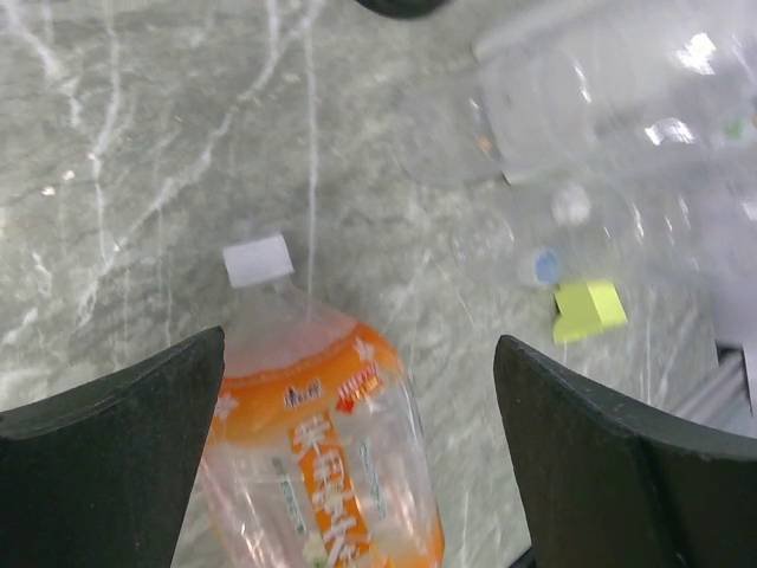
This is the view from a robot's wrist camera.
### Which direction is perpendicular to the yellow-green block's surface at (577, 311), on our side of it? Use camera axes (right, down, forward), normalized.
[-0.87, 0.05, -0.50]

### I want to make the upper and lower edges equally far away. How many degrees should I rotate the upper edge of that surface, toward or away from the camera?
turn it away from the camera by 6°

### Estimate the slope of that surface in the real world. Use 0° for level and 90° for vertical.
90°

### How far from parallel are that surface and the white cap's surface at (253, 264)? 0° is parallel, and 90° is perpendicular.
86°

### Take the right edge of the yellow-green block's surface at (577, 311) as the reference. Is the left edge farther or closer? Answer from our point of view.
farther

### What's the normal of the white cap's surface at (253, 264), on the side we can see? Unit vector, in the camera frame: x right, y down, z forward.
[0.56, 0.08, -0.83]

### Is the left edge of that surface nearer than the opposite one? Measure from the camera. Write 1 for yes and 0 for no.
1

